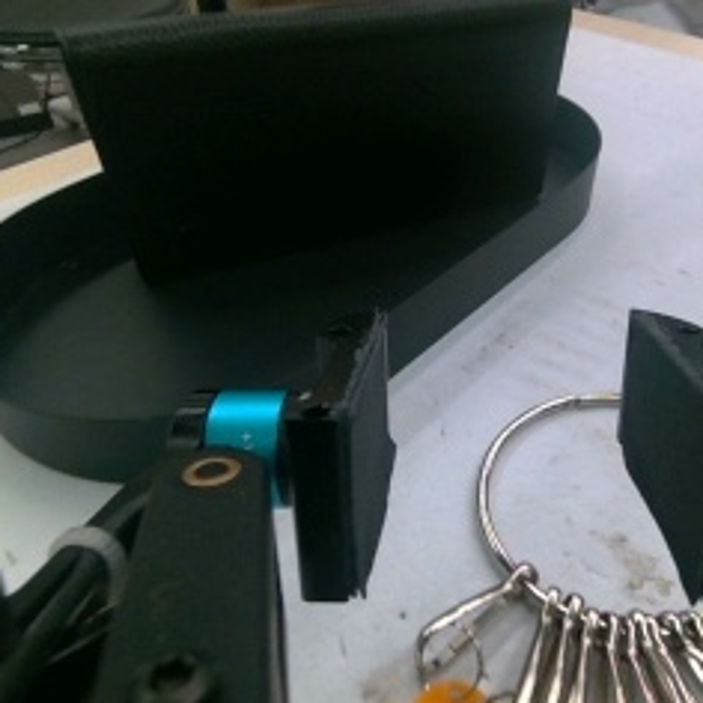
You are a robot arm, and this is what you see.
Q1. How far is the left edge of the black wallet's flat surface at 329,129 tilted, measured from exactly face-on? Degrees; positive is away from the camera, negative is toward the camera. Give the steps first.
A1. Normal (right, down, forward): x=0.32, y=0.66, z=-0.68
Result: -18

